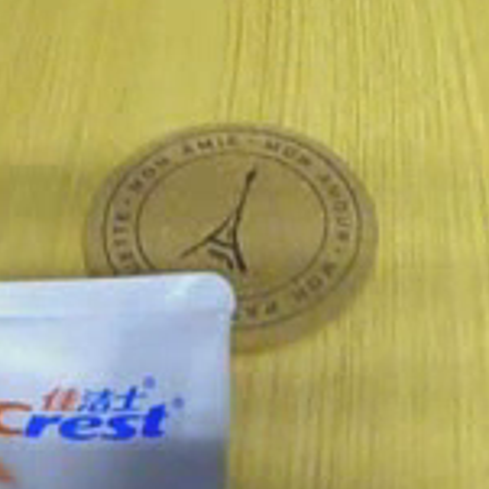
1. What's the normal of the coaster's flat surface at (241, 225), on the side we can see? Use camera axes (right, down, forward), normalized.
[-0.01, -0.59, -0.81]
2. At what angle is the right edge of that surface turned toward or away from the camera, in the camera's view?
1° toward
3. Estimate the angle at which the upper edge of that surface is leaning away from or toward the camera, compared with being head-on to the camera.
37° away
